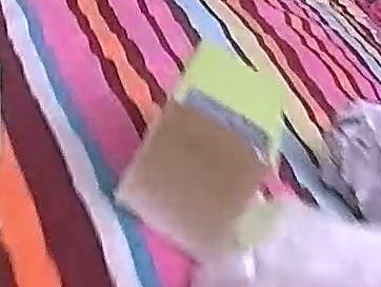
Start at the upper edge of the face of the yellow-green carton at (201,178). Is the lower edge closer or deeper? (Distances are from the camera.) deeper
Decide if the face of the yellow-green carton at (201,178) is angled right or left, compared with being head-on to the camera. left
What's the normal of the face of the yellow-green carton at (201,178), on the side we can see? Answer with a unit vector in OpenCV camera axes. (-0.23, 0.32, -0.92)
